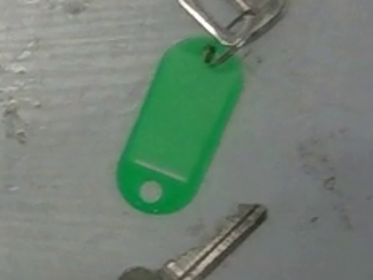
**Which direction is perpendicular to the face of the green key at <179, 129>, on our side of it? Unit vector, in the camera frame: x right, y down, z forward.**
(0.00, 0.02, -1.00)

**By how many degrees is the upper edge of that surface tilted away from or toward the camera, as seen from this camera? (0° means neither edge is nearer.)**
0°

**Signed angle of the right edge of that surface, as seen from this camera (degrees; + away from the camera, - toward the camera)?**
-1

